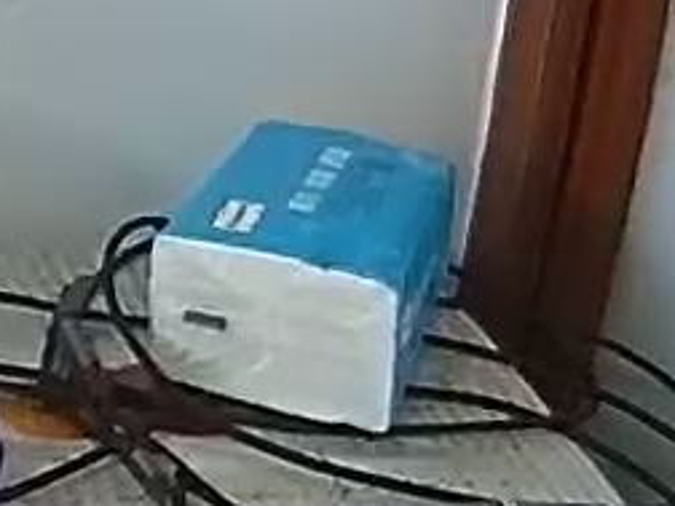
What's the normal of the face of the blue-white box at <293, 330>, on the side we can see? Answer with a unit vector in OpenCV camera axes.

x=-0.19, y=0.32, z=-0.93

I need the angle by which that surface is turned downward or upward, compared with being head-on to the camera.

Downward by 22°.

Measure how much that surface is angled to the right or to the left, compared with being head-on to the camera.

To the left by 13°.

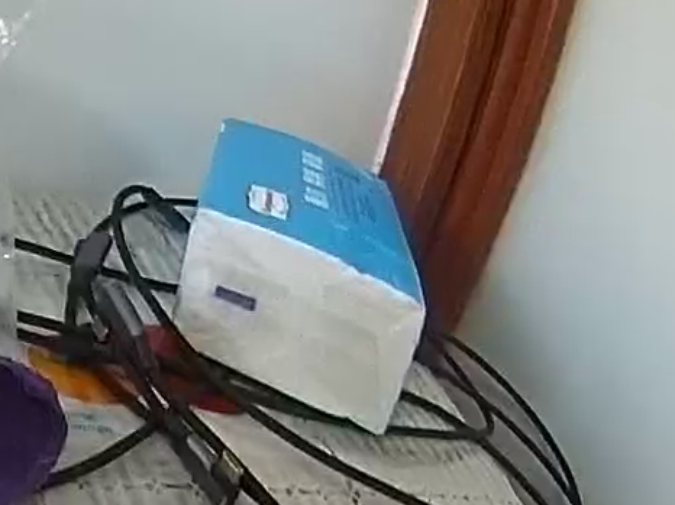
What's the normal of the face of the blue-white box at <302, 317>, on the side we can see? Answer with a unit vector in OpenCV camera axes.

x=0.02, y=0.31, z=-0.95

